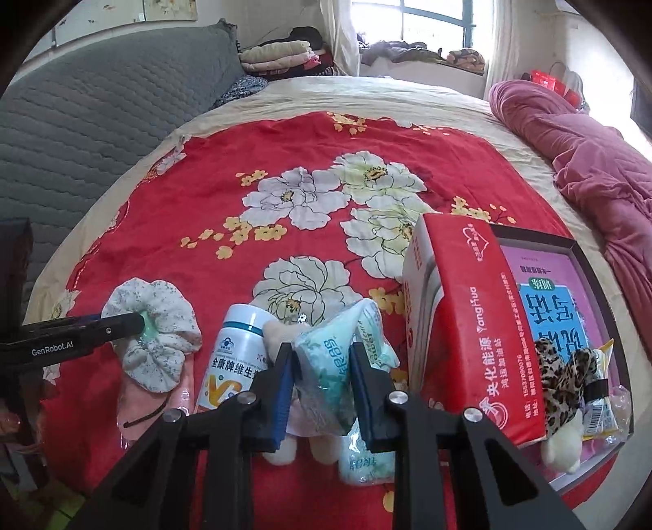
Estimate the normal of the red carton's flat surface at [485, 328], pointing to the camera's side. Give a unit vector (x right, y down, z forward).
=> x=-0.08, y=-0.64, z=-0.77
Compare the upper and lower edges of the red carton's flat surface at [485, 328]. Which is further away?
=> Upper.
